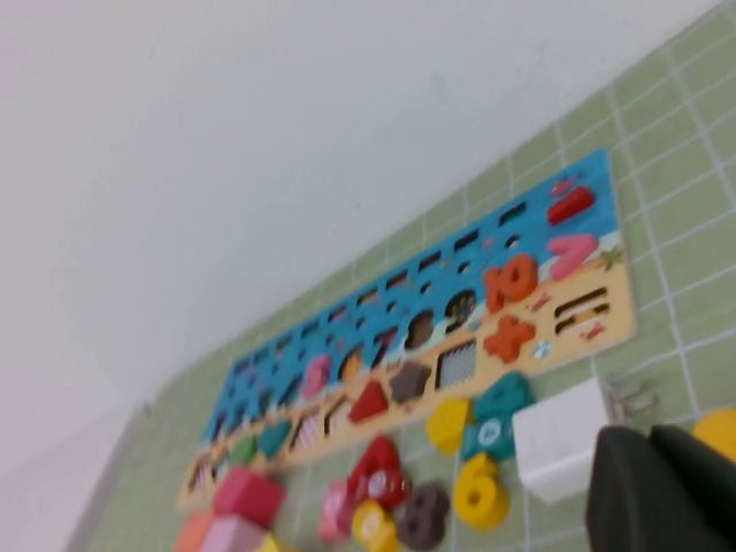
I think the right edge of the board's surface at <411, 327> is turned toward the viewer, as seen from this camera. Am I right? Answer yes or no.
Yes
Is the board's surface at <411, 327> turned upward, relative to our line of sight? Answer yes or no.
Yes
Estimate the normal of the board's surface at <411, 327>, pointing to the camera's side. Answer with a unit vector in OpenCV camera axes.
x=-0.70, y=-0.58, z=-0.43
